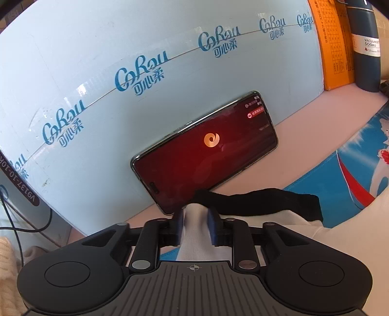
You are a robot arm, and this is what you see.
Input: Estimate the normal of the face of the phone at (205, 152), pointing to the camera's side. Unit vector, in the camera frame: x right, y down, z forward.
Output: (0.24, 0.17, -0.96)
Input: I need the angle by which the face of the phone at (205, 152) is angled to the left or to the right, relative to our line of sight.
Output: To the right by 17 degrees
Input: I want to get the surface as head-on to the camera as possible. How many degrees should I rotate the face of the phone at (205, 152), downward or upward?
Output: Turn it upward by 9 degrees
